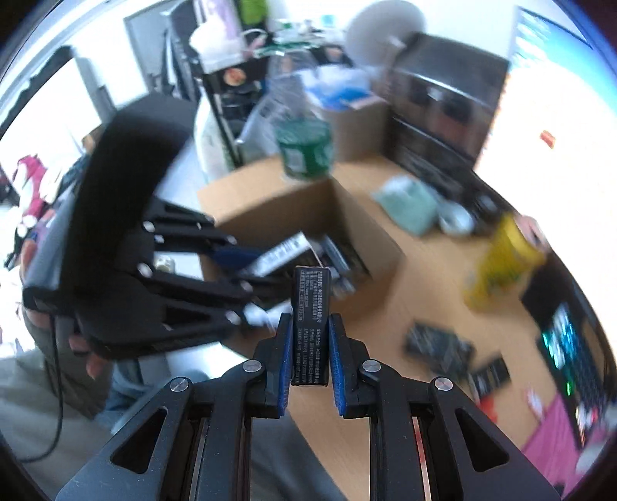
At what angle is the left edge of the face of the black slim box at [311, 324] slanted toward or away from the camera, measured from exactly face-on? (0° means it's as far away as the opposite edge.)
1° toward
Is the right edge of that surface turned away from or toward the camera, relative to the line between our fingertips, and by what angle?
0°
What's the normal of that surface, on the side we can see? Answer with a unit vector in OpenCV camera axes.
[0.01, -0.28, -0.96]
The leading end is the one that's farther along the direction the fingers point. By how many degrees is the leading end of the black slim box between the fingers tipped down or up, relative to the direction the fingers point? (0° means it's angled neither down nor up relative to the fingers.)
61° up
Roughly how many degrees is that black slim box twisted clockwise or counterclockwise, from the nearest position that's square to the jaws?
1° clockwise
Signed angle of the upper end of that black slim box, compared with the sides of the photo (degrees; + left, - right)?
-1
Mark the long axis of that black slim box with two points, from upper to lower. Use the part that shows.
[312, 266] and [309, 386]
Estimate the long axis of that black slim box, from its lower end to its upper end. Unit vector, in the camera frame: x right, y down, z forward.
[0.02, -0.96, 0.28]
